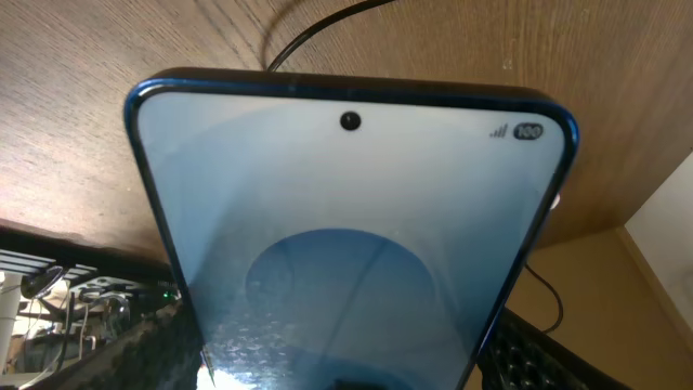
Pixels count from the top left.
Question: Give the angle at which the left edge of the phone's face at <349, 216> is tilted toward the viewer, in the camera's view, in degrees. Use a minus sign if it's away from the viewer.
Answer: -2

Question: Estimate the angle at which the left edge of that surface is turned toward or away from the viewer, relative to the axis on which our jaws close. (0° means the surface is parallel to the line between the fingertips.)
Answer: 2 deg away

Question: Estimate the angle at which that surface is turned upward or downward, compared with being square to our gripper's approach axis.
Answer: 6 deg down

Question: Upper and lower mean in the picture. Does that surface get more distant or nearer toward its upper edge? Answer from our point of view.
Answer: Nearer

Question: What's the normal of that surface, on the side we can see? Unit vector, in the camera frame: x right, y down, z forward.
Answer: [-0.04, 0.53, -0.85]

